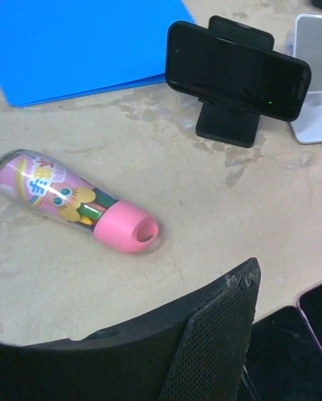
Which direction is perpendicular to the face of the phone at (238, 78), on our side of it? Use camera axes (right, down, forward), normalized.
x=-0.26, y=0.64, z=-0.72

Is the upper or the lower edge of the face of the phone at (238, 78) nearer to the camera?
Upper.

